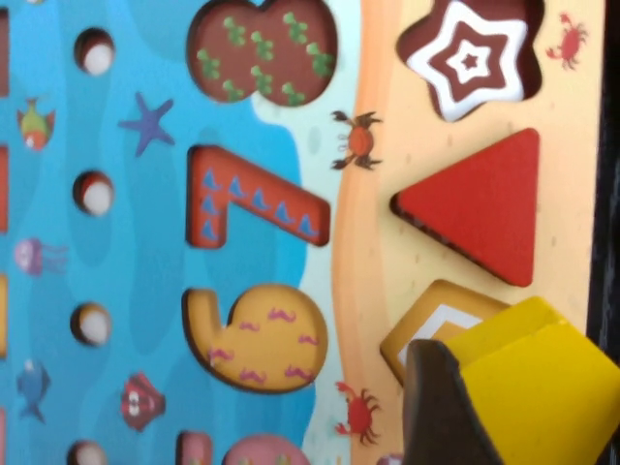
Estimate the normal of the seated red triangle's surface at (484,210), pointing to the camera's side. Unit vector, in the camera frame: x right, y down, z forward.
x=-0.15, y=0.05, z=-0.99
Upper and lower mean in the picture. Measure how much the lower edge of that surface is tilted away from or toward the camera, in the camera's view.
Away from the camera by 1°
